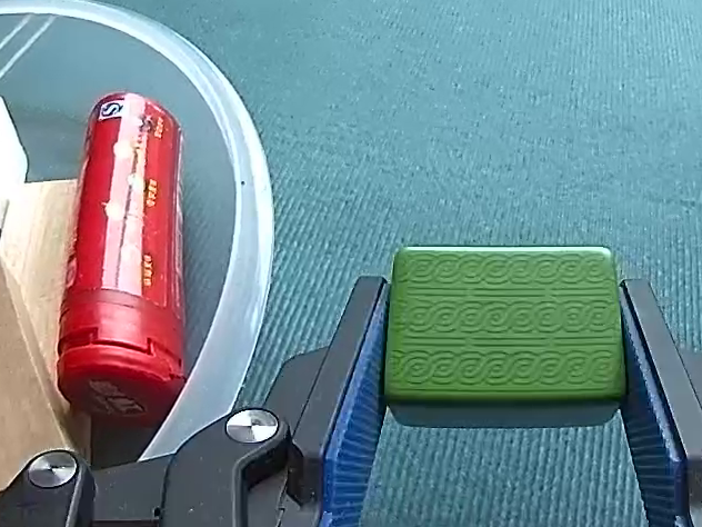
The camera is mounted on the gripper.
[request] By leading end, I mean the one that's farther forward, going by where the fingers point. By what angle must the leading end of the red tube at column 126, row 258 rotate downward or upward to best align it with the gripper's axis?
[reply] turn it down by 27 degrees
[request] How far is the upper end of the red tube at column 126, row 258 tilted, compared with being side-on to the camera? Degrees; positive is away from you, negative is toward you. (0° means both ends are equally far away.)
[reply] 40
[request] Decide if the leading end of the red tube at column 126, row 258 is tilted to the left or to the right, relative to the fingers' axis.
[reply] left
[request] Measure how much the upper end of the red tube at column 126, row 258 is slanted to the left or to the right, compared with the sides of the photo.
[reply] right by 3 degrees
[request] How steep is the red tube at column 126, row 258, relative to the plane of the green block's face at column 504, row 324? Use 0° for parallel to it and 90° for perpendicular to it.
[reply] 9 degrees
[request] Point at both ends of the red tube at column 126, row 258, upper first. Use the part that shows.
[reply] column 141, row 94 and column 124, row 422
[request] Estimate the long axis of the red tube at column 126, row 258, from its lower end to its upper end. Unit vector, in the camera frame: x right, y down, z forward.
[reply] [-0.17, -0.79, 0.60]
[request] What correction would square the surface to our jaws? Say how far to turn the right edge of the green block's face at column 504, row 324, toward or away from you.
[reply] turn it toward me by 1 degree
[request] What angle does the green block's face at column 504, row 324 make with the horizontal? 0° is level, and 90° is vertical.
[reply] 12 degrees
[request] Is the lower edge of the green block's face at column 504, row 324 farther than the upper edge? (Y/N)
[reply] N
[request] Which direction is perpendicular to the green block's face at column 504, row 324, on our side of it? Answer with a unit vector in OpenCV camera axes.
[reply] [-0.15, -0.44, -0.88]
